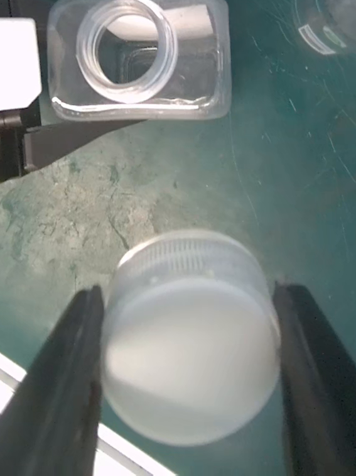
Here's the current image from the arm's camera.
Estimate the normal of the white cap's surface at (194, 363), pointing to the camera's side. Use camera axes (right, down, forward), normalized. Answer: [0.02, 0.47, -0.88]
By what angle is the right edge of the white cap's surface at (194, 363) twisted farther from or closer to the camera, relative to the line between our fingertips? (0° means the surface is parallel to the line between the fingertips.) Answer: 1 deg farther from the camera
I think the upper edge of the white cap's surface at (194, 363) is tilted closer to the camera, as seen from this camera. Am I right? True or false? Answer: True
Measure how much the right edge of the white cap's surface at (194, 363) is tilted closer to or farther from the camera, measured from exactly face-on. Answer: 4 deg farther from the camera
